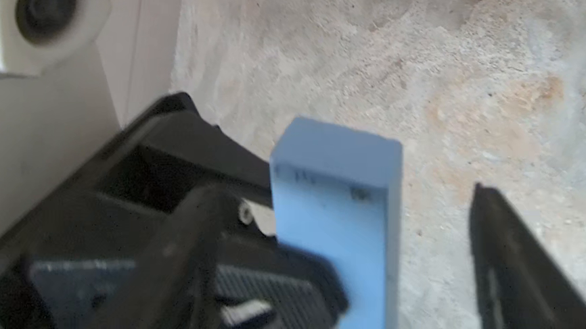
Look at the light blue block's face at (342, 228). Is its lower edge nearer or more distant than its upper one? more distant
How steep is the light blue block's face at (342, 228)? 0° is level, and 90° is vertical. 43 deg
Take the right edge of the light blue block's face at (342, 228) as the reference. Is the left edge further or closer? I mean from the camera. further
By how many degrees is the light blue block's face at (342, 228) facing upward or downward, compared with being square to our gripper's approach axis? 8 deg up
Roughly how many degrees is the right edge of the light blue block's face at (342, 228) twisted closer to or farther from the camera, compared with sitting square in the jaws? 17 deg closer
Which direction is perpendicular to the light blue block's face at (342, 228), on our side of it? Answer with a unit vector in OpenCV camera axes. x=-0.36, y=0.64, z=-0.68
